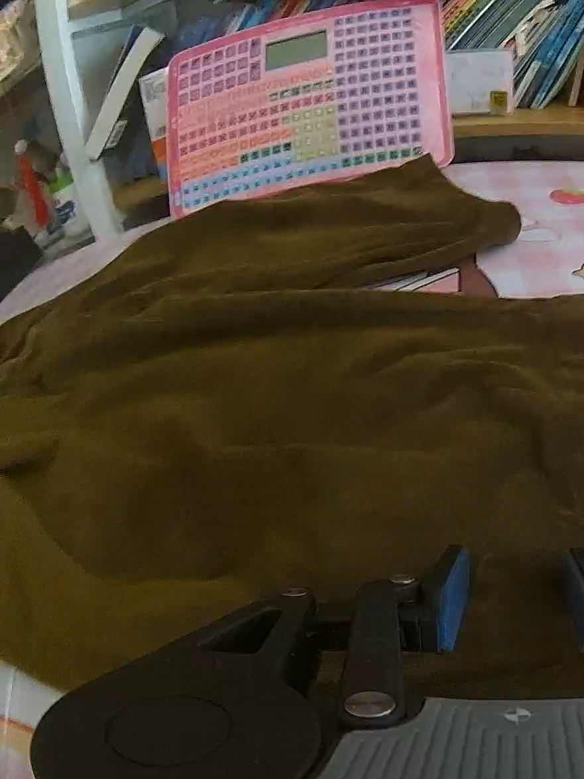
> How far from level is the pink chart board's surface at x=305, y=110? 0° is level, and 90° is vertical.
63°
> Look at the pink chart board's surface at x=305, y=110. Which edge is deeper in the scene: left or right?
Left
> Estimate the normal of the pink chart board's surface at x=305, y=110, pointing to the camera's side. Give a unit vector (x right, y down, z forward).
(-0.24, 0.26, -0.93)
